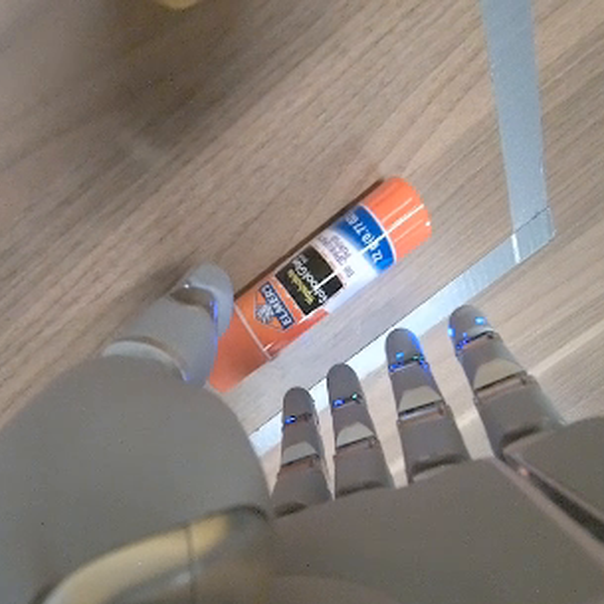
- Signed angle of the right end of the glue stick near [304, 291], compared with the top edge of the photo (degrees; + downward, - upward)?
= -40
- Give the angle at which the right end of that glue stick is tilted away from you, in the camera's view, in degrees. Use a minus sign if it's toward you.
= 5
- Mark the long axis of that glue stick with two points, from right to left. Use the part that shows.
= [418, 196] and [204, 374]
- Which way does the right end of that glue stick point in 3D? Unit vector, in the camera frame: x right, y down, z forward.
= [0.80, -0.60, 0.07]
